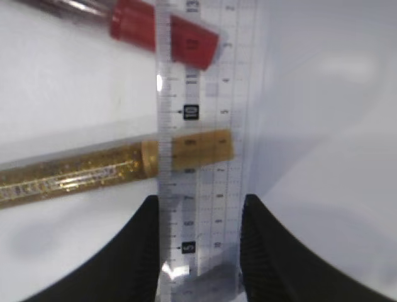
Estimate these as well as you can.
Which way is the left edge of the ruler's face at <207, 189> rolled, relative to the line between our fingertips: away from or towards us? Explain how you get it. Normal (right, down, forward): (0.23, 0.28, -0.93)
Line between the fingertips: (1.00, -0.01, 0.01)
Result: towards us
